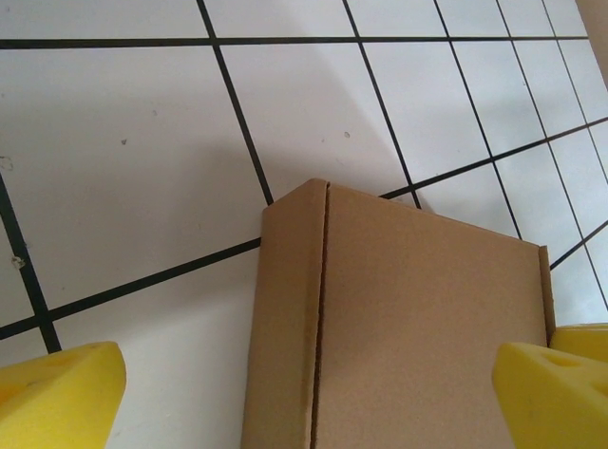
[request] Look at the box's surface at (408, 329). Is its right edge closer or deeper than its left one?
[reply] Deeper
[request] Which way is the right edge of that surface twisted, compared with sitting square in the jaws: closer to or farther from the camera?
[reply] Farther from the camera
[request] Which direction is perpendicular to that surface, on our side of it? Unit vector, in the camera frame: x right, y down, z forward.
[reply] [0.53, -0.17, -0.83]
